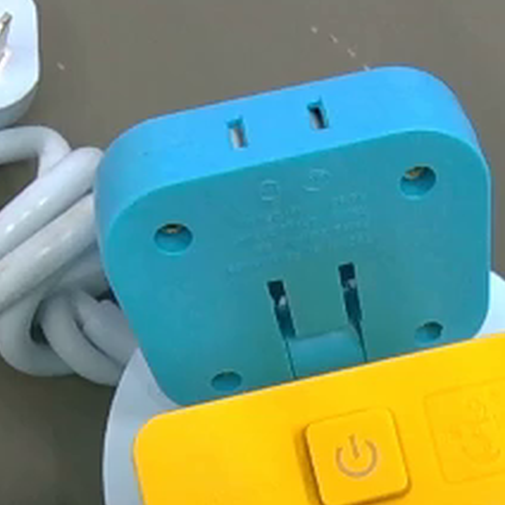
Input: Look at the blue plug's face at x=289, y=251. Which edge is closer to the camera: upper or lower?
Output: upper
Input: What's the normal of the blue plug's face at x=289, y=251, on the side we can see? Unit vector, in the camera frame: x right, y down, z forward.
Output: (0.15, 0.61, -0.78)
